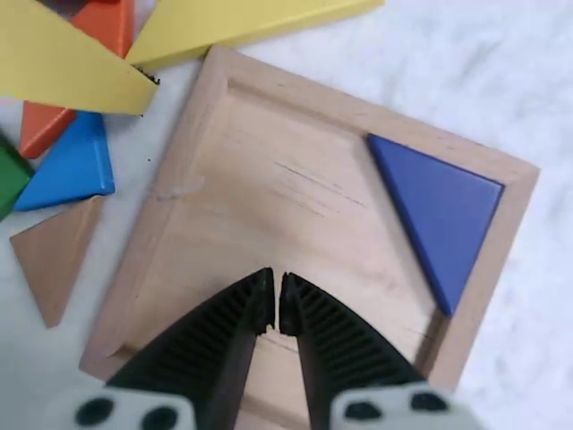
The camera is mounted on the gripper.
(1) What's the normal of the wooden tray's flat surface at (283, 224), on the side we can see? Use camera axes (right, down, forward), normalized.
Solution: (-0.04, -0.01, -1.00)
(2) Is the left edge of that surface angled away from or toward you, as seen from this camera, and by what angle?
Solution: Away by 3 degrees
